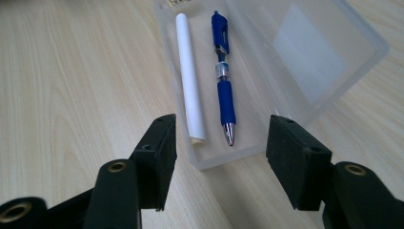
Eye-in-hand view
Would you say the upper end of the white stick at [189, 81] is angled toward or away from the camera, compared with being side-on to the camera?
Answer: away from the camera
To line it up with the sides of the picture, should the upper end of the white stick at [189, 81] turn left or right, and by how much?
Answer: turn it right by 7 deg
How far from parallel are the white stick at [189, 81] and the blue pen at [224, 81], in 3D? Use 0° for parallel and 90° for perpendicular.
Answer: 7 deg
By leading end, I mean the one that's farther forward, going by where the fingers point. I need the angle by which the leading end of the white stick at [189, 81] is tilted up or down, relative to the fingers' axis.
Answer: up by 44 deg
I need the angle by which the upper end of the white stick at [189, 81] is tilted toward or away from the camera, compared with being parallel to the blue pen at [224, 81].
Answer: away from the camera by 2 deg
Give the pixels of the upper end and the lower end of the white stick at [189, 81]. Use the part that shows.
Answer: [180, 13] and [197, 143]
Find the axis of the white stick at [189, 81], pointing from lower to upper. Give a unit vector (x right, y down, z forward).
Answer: x=-0.13, y=-0.87, z=0.48
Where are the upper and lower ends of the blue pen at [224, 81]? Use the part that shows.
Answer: [218, 10] and [229, 145]
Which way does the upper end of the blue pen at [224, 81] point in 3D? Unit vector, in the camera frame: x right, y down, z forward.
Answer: x=-0.02, y=-0.89, z=0.45
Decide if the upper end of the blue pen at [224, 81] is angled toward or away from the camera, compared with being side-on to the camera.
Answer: away from the camera
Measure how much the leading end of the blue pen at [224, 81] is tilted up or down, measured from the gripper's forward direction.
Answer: up by 46 deg
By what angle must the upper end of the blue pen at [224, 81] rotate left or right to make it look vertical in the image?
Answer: turn it right by 5 deg
